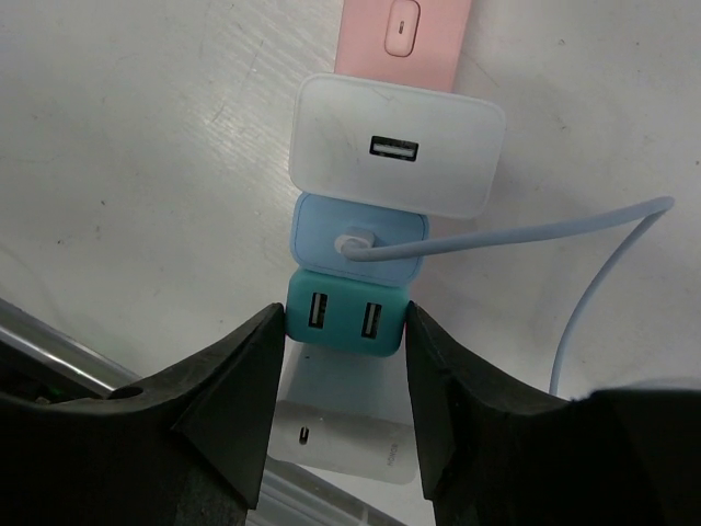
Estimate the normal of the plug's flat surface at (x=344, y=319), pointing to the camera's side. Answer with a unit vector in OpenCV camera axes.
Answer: [-0.09, 0.32, -0.94]
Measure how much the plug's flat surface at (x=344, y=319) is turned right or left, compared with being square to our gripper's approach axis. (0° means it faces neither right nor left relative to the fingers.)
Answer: 4 deg left
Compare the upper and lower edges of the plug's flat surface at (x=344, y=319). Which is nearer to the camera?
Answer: the upper edge
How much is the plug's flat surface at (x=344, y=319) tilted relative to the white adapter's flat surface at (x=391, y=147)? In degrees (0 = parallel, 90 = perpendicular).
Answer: 2 deg
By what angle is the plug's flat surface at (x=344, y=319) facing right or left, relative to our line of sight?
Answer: 6 deg left
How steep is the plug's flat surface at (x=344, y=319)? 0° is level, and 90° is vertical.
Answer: 3 deg
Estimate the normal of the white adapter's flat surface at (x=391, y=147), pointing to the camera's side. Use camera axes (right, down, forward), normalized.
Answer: [-0.11, 0.35, -0.93]
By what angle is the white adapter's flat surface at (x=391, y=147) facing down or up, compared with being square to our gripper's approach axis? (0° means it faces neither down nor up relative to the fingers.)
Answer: 30 deg up
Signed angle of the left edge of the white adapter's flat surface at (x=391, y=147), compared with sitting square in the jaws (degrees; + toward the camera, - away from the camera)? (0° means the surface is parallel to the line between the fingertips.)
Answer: -5
